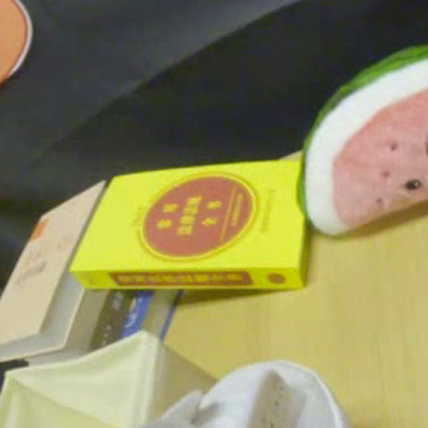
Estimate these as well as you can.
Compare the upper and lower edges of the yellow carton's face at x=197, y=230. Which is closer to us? lower
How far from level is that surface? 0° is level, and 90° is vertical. 21 deg
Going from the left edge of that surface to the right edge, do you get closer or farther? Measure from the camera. closer
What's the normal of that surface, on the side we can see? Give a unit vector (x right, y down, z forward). (-0.28, -0.66, -0.70)
